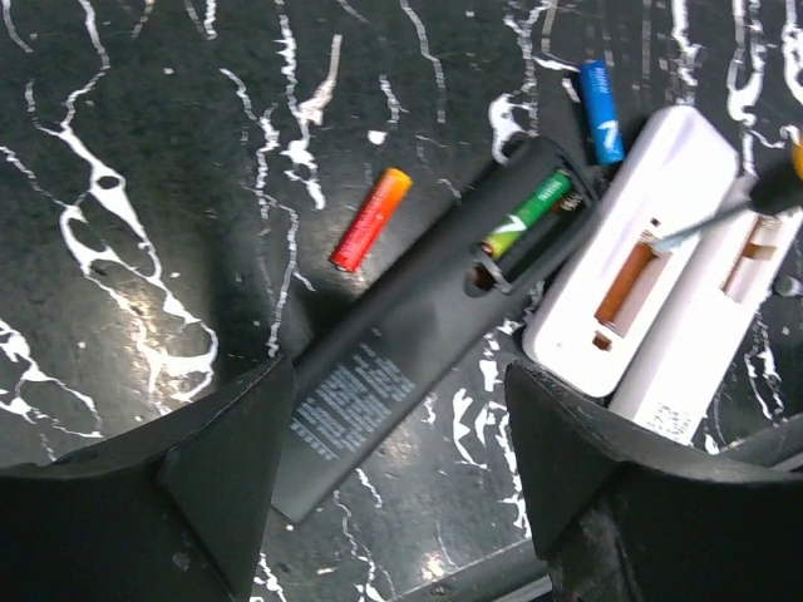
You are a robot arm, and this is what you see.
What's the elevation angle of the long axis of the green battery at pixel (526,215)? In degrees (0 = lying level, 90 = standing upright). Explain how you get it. Ends: right (568,175); left (486,253)
Axis, left to right (right, down, forward): (0.72, -0.68, 0.12)
Up: (0.28, 0.11, -0.95)
Result: 1°
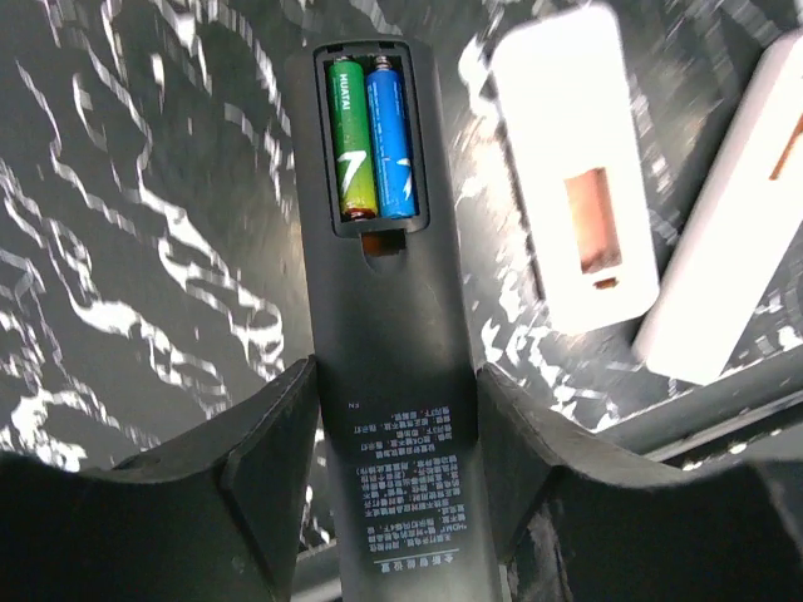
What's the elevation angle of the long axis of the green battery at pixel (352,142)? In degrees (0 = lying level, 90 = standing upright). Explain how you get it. Ends: lower (359,218); upper (344,58)
Axis, upper to lower (right, down, forward): (0.09, 0.99, -0.05)
Up: (-0.02, 0.30, -0.96)
Result: 20°
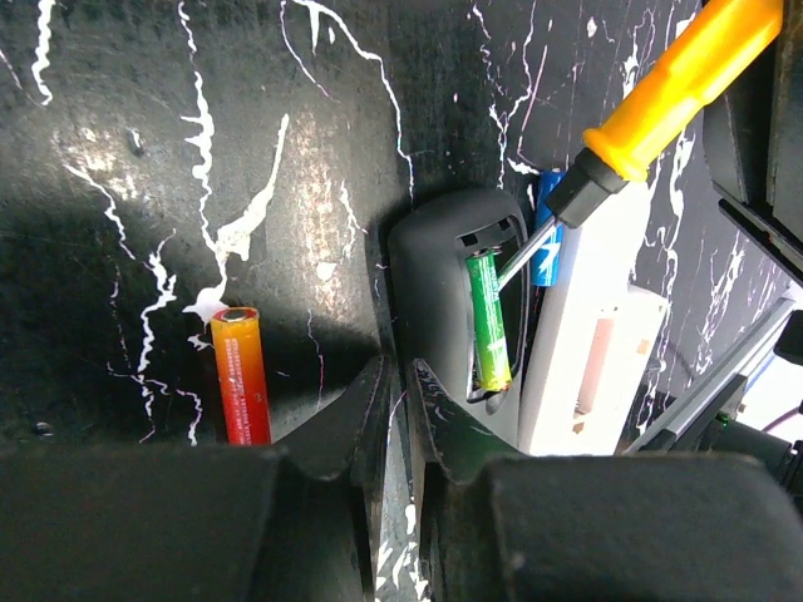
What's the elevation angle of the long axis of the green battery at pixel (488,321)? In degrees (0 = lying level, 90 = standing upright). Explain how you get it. Ends: upper (480,252); lower (496,391)
Axis, lower to upper (right, down, forward): (-0.17, -0.93, -0.32)
Up: (0.66, 0.27, -0.70)
Result: 8°
